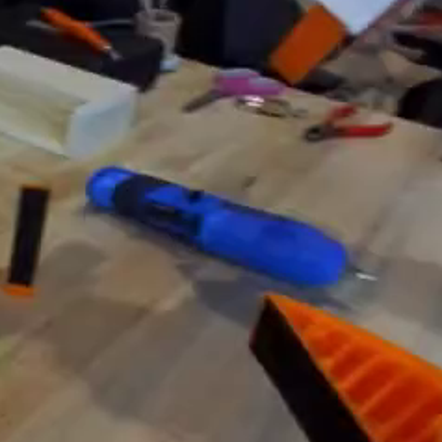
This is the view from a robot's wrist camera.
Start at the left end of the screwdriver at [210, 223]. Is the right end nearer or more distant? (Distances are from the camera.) nearer
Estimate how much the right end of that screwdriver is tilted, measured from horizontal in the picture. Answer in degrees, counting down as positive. 20
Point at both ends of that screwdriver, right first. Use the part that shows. [346, 273] and [89, 179]
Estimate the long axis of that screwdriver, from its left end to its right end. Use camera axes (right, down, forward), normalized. (0.90, 0.36, -0.25)
